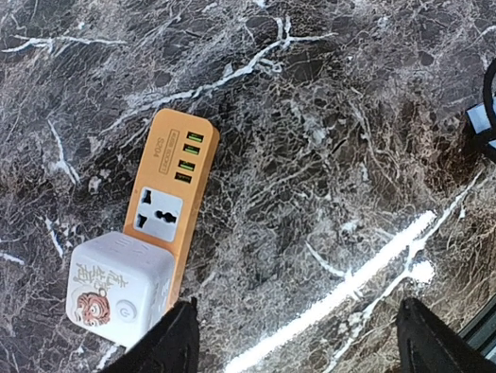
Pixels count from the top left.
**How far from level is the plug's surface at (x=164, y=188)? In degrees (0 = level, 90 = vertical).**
0 degrees

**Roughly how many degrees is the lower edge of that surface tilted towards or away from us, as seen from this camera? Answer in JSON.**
{"direction": "none", "degrees": 0}

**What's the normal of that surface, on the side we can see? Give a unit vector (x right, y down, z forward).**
x=-0.05, y=-0.01, z=-1.00

